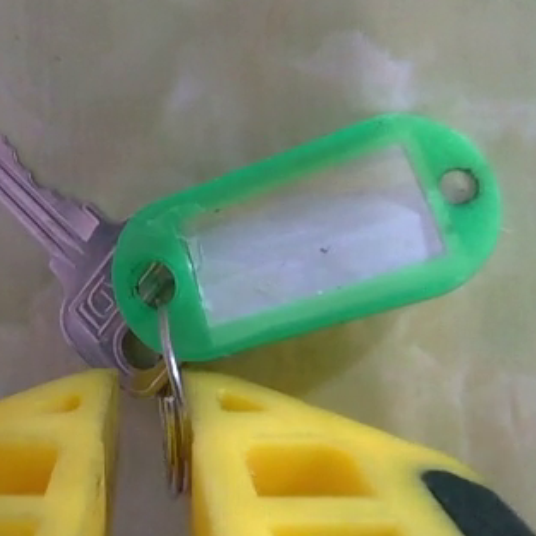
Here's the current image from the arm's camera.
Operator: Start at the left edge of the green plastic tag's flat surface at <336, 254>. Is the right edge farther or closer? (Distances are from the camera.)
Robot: Closer
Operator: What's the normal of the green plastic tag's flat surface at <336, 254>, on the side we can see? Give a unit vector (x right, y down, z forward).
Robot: (-0.24, -0.06, -0.97)
